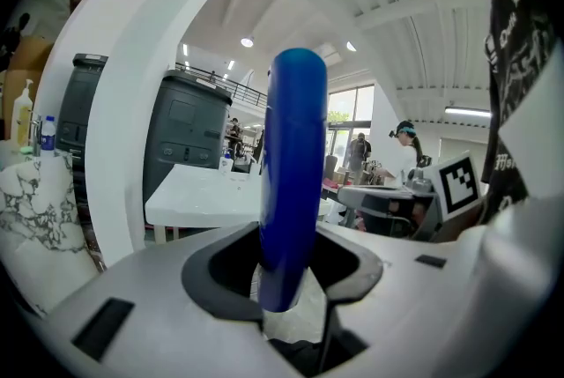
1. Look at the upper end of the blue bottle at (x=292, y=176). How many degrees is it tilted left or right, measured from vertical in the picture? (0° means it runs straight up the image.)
right by 4 degrees
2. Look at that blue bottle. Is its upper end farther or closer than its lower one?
closer
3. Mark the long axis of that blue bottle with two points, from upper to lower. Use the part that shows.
(x=297, y=48) and (x=280, y=312)
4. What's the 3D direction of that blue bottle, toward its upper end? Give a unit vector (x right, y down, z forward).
[0.05, -0.94, -0.34]
